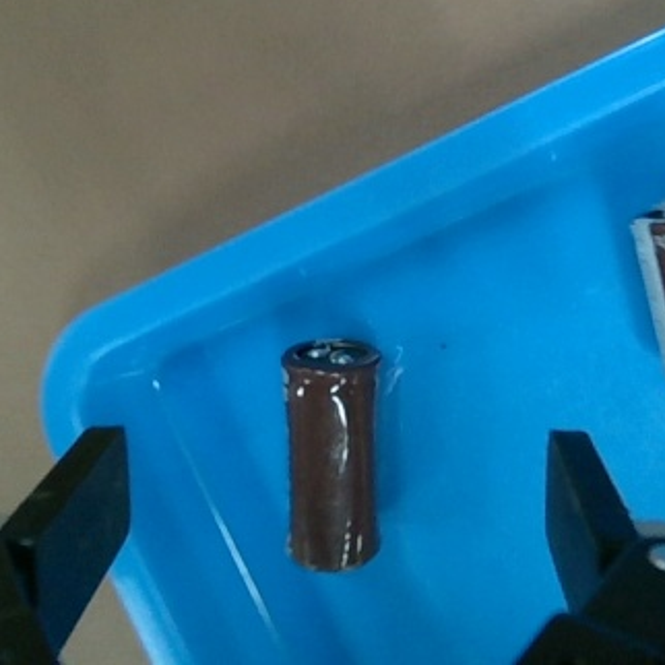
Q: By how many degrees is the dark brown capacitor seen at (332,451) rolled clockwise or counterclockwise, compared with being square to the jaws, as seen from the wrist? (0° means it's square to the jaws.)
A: CCW by 1 degree
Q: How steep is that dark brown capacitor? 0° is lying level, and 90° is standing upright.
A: 1 degree
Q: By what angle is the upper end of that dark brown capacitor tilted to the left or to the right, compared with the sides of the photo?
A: left by 2 degrees
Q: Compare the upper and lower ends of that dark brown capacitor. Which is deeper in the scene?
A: lower
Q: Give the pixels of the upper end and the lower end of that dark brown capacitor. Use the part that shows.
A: (327,340) and (337,571)
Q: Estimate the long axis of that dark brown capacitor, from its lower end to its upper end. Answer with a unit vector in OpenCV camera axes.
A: x=-0.04, y=-0.96, z=-0.28
